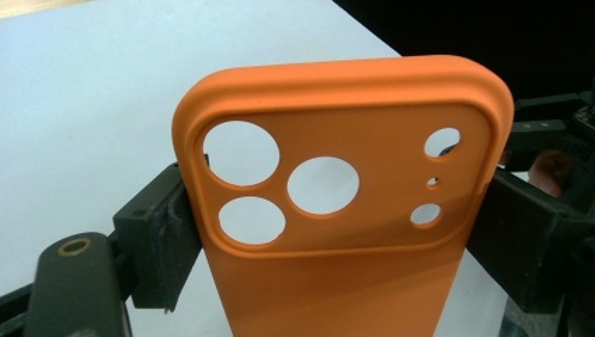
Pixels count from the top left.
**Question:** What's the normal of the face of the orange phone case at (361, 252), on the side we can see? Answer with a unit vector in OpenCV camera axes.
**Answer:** [0.00, 0.48, -0.88]

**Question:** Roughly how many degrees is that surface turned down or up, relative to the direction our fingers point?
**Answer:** Down by 11 deg.

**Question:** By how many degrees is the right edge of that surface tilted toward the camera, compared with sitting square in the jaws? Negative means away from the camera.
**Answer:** 0

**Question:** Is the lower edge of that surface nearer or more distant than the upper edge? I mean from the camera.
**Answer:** More distant.

